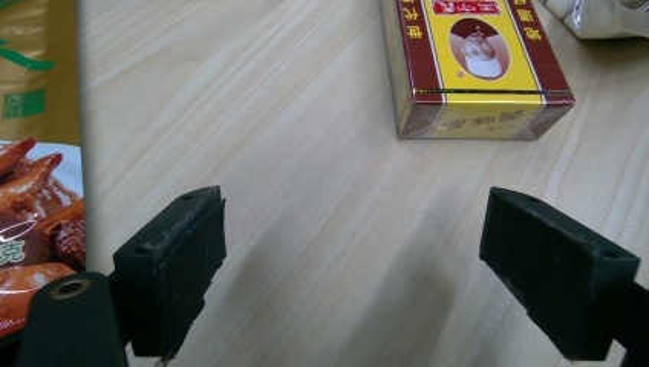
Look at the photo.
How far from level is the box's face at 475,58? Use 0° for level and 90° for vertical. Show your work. Normal (right, down, forward): [0.01, -0.41, -0.91]
Up: [0.02, -0.44, -0.90]
Result: 2 degrees.
